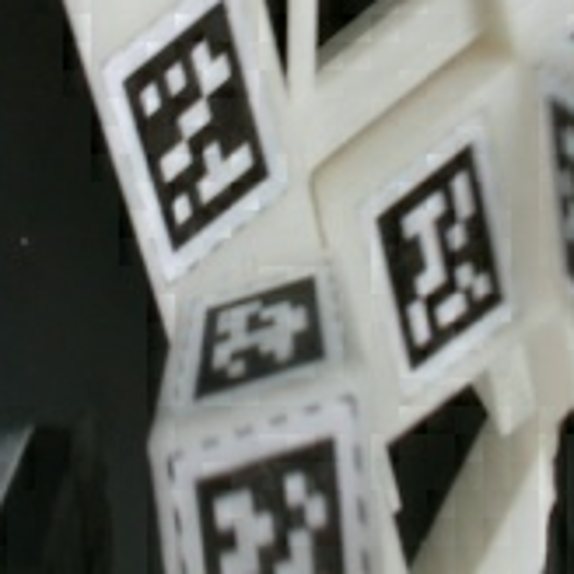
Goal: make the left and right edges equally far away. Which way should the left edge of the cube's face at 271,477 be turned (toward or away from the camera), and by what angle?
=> turn it away from the camera by 1°
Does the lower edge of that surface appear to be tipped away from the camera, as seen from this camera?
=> yes
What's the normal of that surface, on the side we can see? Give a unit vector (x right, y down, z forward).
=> (0.04, 0.32, -0.95)
